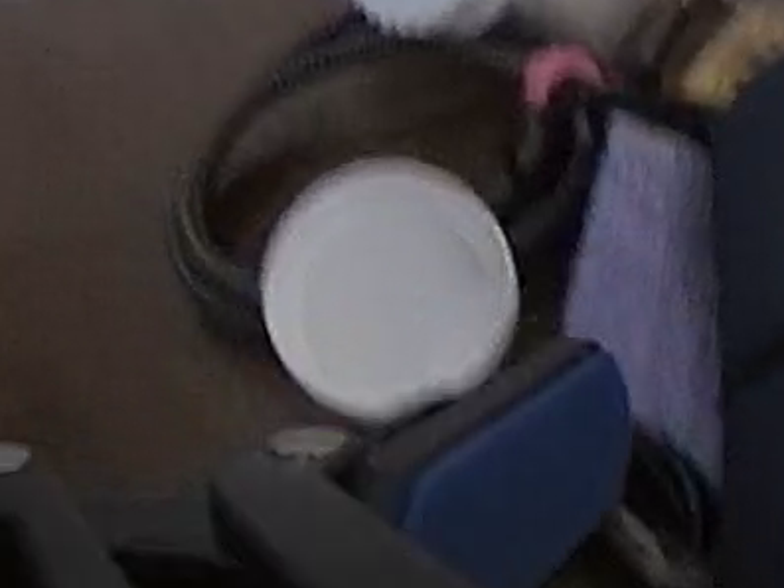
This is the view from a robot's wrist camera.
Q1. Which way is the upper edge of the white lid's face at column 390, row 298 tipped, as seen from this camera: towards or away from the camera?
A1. away from the camera

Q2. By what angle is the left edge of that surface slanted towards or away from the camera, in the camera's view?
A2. away from the camera by 12°

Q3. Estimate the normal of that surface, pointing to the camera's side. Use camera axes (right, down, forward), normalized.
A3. [-0.20, -0.32, -0.92]

